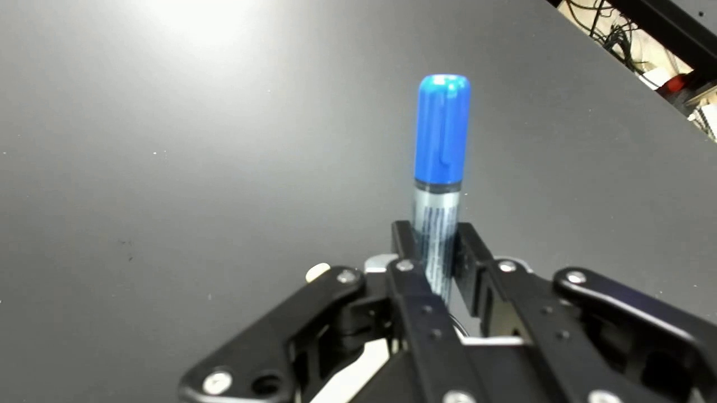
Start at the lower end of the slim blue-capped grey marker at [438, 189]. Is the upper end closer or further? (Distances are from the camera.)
closer
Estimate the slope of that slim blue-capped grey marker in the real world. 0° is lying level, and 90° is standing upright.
33 degrees
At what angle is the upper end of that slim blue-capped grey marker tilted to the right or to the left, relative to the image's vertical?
3 degrees to the right
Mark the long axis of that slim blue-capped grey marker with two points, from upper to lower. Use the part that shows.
[443, 74] and [433, 301]
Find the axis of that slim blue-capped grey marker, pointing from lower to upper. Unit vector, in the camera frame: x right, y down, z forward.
[-0.02, -0.95, -0.32]
